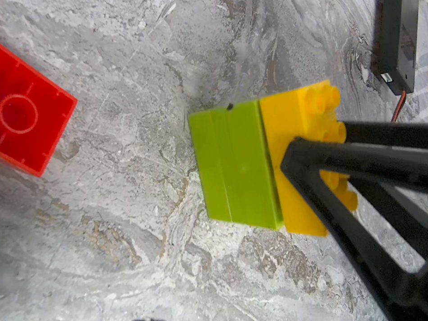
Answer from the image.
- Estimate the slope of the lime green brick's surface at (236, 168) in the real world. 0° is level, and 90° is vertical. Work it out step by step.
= Normal (right, down, forward): (-0.51, 0.22, -0.83)
Up: (0.74, -0.04, -0.67)
Result: 80°.
